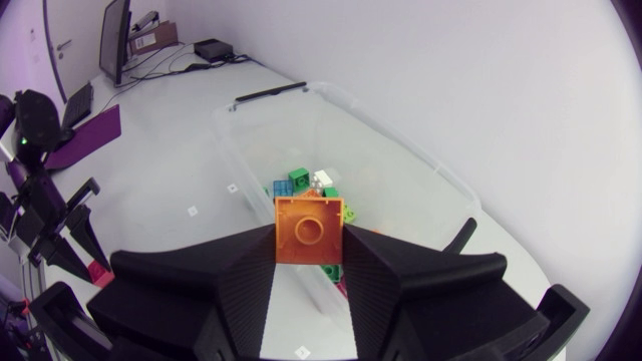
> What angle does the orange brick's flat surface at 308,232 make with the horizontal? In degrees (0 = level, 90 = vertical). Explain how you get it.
Normal (right, down, forward): [0.07, -0.15, -0.99]
Up: [0.13, -0.66, -0.74]
Result: 33°
